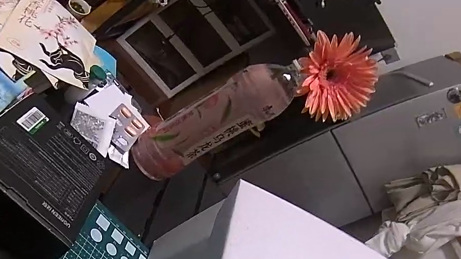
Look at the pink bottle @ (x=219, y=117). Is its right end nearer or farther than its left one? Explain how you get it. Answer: Ends: right (x=303, y=73); left (x=139, y=168)
Axis, left to right (right, down, forward): (0.83, -0.50, -0.23)
Result: nearer
